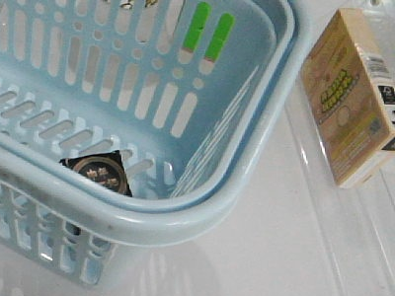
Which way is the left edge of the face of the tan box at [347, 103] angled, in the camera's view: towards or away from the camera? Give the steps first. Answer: Normal (right, down, forward): [-0.93, -0.06, -0.35]
Result: Away
